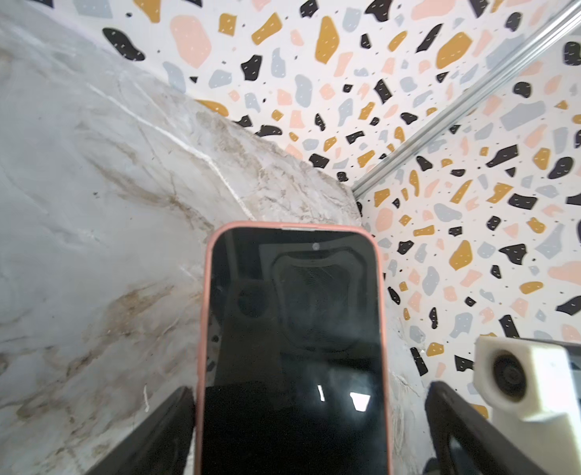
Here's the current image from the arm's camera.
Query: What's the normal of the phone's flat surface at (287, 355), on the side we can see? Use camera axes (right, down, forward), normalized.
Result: (0.12, -0.21, -0.97)
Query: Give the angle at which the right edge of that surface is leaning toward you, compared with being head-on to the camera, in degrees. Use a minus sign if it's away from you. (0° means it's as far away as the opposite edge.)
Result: -6
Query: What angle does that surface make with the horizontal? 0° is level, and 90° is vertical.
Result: 41°
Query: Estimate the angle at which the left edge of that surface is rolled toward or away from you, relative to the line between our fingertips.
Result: 10° toward
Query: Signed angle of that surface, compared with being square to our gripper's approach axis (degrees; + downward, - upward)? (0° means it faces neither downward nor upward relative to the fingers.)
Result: -37
